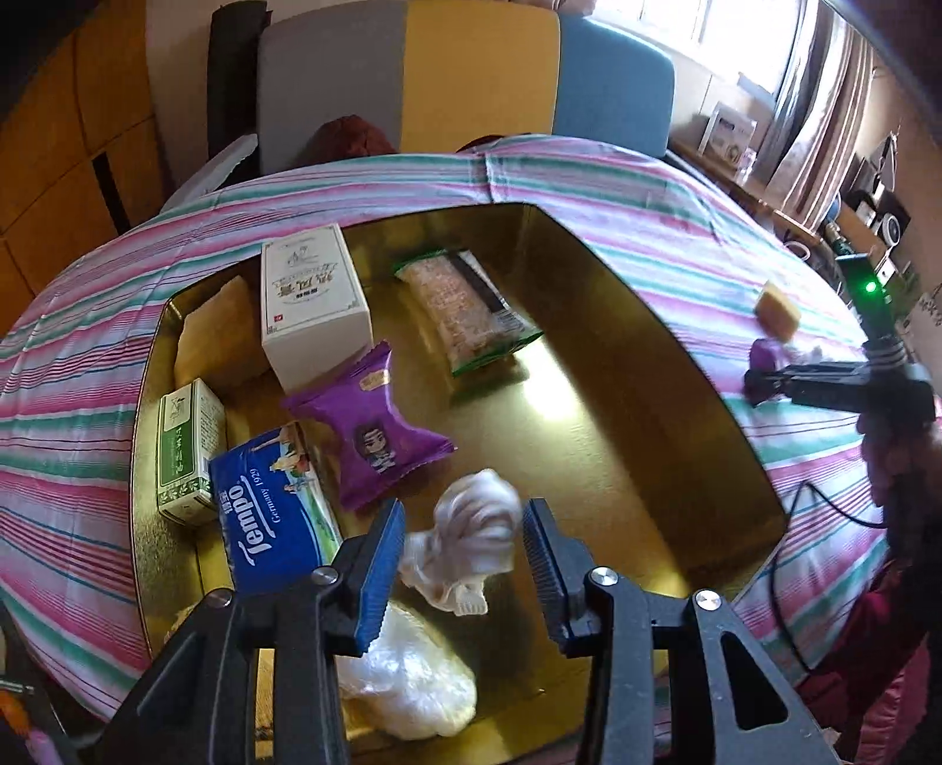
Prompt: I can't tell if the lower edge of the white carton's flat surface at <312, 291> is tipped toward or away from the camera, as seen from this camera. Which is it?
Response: Toward the camera.

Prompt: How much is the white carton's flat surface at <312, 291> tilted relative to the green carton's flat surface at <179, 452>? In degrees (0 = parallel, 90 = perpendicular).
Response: 3°.

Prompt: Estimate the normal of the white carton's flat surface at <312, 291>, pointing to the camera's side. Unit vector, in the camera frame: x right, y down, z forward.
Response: (0.09, -0.60, -0.80)

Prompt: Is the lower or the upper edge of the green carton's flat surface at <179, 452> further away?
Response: The upper edge.

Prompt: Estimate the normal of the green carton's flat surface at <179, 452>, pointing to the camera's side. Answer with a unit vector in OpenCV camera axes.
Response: (0.04, -0.57, -0.82)

